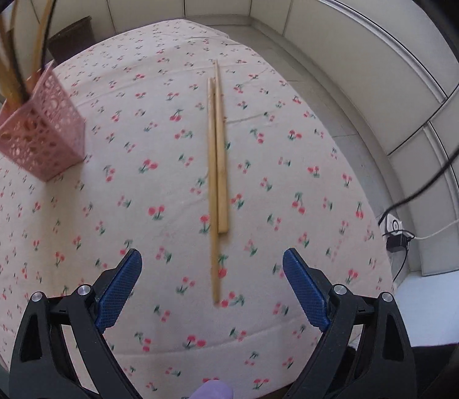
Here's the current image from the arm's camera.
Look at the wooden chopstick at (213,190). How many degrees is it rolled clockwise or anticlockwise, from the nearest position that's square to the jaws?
2° anticlockwise
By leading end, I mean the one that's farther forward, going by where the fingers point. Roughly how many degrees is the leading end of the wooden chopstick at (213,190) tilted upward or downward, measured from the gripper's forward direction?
56° up
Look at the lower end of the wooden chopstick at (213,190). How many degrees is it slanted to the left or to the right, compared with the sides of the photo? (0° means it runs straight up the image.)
1° right
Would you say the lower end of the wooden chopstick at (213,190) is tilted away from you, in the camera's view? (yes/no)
no
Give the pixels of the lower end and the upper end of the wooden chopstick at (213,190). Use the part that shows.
(215,304) and (210,78)
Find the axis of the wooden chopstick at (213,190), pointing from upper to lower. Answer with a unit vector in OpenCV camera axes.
x=0.05, y=0.95, z=-0.31
